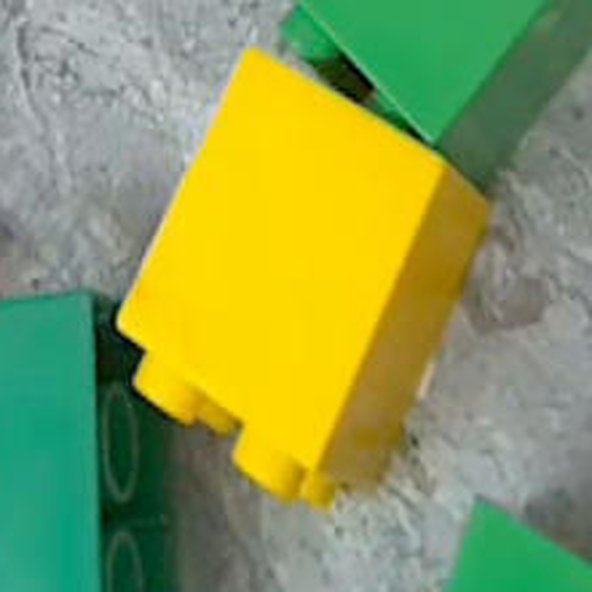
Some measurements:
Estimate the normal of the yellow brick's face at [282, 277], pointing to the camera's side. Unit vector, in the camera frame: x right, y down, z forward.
(-0.30, -0.12, -0.95)
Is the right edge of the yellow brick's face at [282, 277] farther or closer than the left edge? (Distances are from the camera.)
closer
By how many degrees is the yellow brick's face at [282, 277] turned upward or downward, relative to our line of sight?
8° upward
